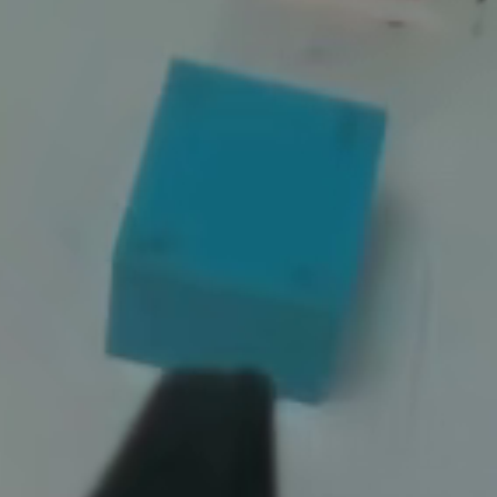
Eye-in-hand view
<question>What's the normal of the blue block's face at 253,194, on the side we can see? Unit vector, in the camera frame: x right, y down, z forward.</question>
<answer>x=0.07, y=-0.45, z=-0.89</answer>
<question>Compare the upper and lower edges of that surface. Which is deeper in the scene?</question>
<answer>upper</answer>
